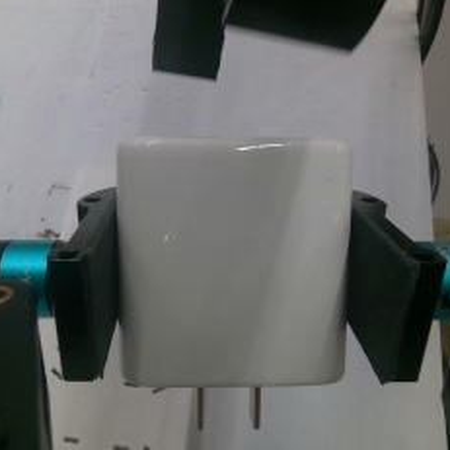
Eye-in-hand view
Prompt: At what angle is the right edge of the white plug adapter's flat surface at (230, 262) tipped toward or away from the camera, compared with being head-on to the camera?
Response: 7 deg away

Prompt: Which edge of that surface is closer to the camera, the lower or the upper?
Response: upper

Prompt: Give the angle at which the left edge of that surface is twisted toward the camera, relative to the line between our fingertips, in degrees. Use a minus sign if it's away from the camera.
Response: 2

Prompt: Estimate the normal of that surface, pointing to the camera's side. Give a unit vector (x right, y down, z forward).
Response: [0.11, 0.10, -0.99]

